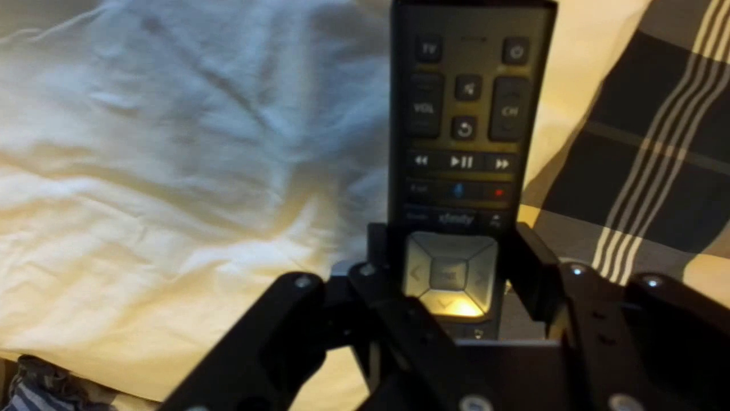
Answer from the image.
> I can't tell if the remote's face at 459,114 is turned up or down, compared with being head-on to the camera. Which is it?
Down.
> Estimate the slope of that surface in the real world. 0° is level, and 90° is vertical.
10 degrees.
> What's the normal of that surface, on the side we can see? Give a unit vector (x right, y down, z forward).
(-0.08, 0.38, -0.92)
